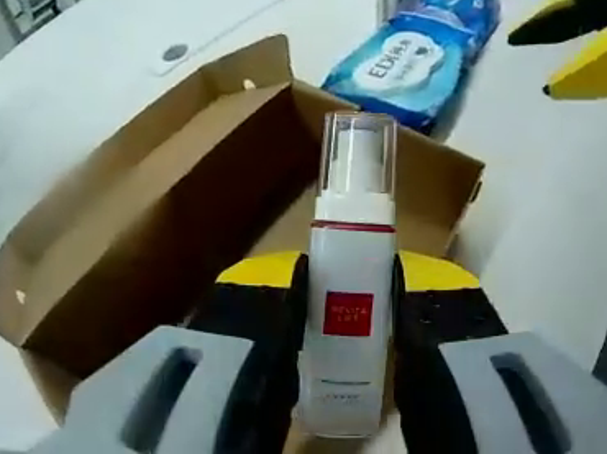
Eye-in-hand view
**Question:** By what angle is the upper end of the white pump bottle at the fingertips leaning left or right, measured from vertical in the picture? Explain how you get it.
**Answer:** Ends: upper 359,112; lower 342,438
Result: 3 deg right

